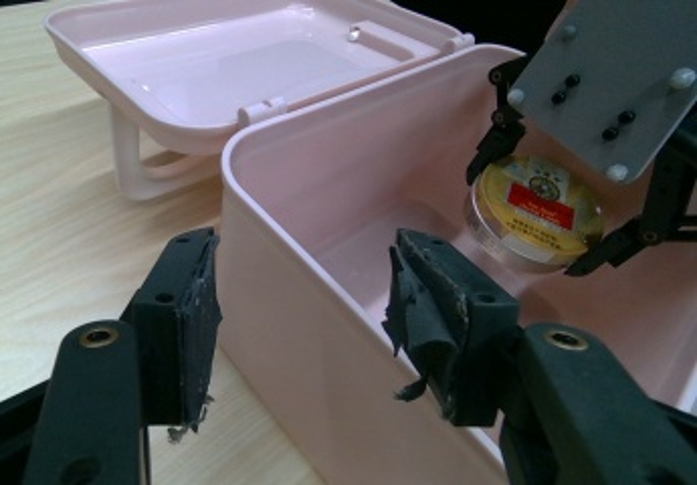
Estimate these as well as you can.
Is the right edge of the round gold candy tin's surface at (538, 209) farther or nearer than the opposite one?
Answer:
Farther.
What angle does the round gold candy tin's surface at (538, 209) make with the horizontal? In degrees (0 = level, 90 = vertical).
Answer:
7°.
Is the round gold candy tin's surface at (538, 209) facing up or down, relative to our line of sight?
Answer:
Up.
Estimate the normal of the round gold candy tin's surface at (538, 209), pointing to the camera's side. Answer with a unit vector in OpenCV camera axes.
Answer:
(0.25, -0.54, -0.81)
